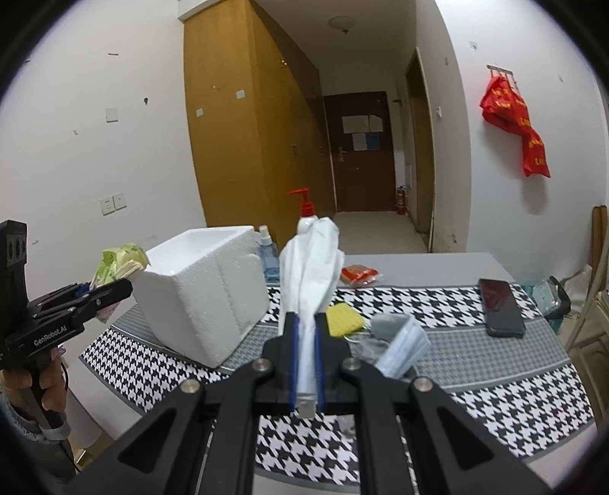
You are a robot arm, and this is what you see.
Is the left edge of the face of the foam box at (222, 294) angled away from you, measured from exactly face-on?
no
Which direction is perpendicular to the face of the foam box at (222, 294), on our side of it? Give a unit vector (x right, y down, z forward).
x=0.92, y=0.02, z=-0.39
